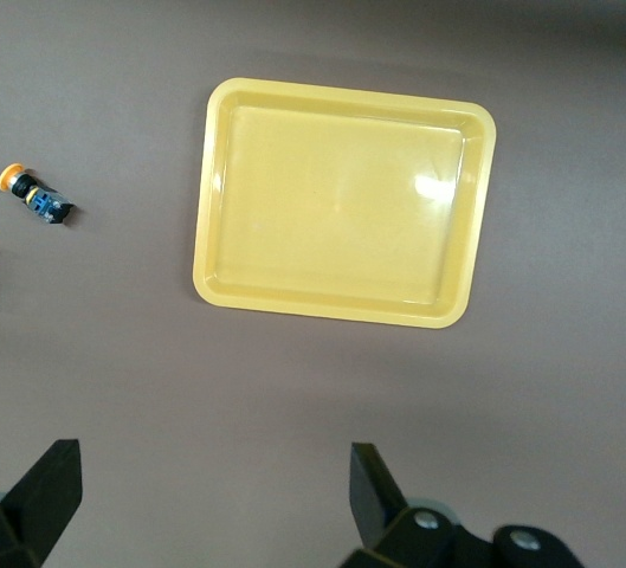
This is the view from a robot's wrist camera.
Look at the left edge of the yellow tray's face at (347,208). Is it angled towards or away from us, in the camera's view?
towards us

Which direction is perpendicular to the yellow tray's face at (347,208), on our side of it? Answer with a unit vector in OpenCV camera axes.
x=0.12, y=0.14, z=-0.98

